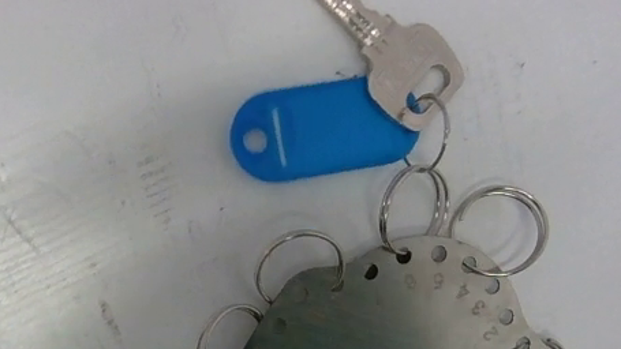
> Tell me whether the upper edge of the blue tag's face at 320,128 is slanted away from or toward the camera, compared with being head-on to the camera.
Away from the camera
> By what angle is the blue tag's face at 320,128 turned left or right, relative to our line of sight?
Right by 22°
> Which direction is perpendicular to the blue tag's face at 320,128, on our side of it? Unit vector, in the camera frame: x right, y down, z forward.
(0.37, -0.10, -0.93)
